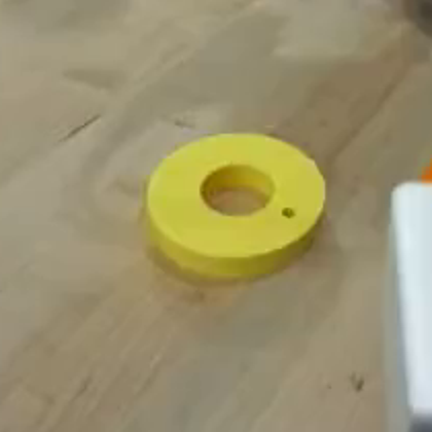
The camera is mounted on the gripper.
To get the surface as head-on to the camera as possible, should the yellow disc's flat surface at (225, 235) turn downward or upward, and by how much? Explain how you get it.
Normal (right, down, forward): [-0.02, -0.69, -0.72]
Result: Turn it down by 42 degrees
